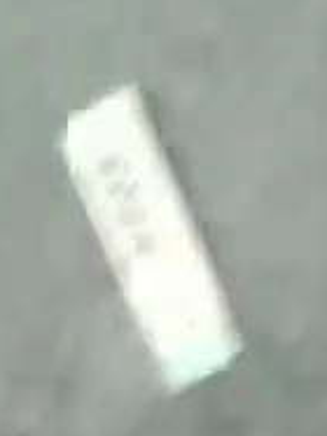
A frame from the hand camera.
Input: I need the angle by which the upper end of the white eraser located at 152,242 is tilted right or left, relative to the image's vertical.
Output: 22° left
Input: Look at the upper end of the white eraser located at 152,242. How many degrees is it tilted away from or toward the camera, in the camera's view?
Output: 1° away from the camera
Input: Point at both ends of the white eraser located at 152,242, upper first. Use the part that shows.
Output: 96,100 and 206,377
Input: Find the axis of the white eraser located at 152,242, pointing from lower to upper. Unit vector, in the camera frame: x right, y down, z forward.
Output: x=-0.39, y=-0.92, z=0.04
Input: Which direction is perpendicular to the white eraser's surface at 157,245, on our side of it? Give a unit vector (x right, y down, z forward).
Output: x=0.20, y=-0.13, z=-0.97
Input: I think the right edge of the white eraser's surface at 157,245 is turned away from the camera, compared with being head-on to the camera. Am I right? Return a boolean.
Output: true
